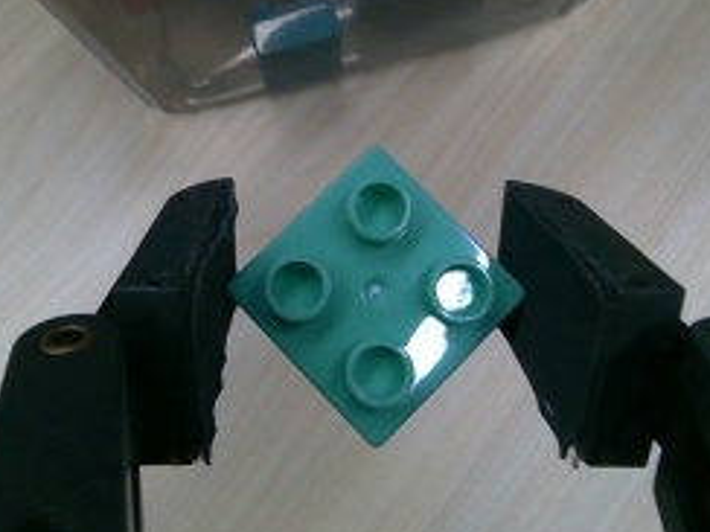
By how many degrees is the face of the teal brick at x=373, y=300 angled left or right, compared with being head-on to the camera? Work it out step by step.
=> Normal (right, down, forward): x=0.04, y=-0.08, z=-1.00
Result: Right by 4 degrees.
